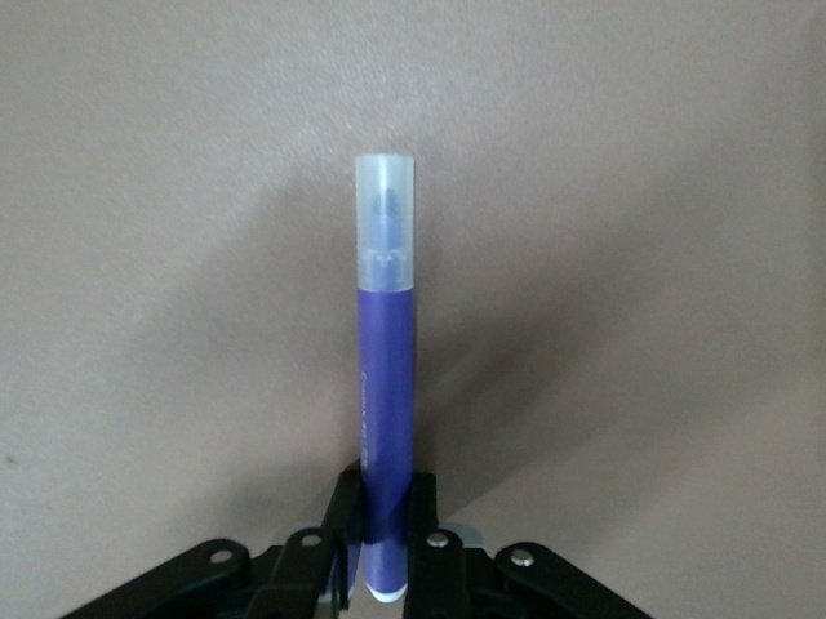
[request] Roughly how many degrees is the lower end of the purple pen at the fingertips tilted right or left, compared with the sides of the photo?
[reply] 0 deg.
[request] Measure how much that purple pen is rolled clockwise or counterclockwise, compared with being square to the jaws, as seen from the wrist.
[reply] 2 deg clockwise.
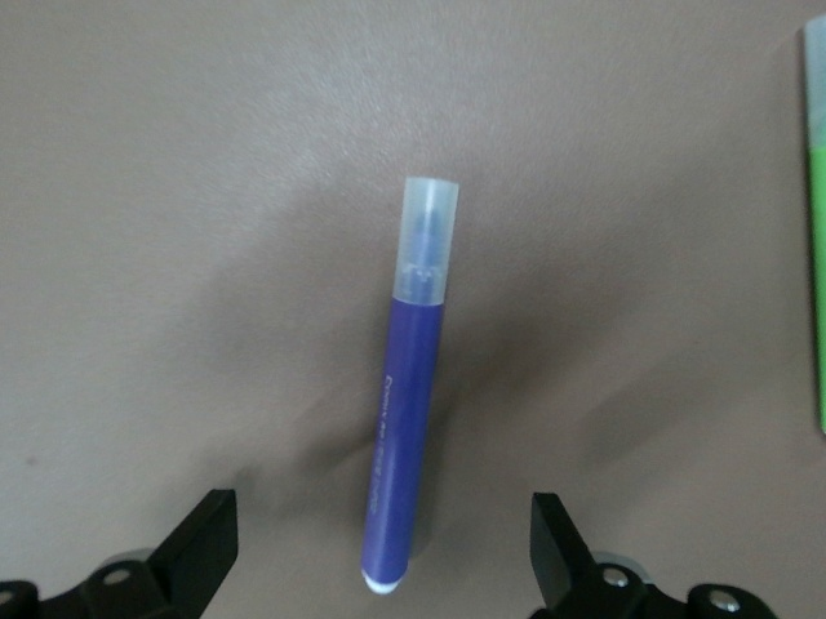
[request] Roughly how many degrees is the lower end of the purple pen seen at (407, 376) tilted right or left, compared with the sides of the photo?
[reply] 7 deg left.
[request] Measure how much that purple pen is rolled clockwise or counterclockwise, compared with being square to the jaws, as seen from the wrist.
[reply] 8 deg clockwise.
